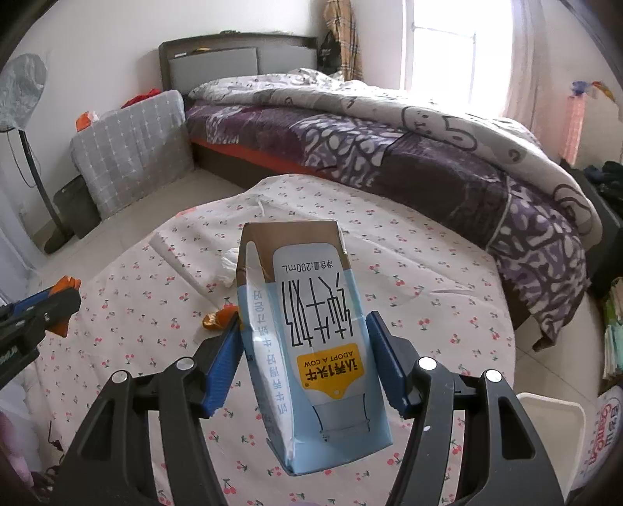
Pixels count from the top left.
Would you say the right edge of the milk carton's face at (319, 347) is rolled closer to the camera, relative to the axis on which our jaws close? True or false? False.
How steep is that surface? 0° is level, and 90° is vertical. 21 degrees.
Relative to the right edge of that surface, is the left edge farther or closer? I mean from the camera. Closer.
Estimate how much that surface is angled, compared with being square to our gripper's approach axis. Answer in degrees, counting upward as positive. 41
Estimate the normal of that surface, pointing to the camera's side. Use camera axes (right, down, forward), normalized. (0.17, -0.45, -0.88)
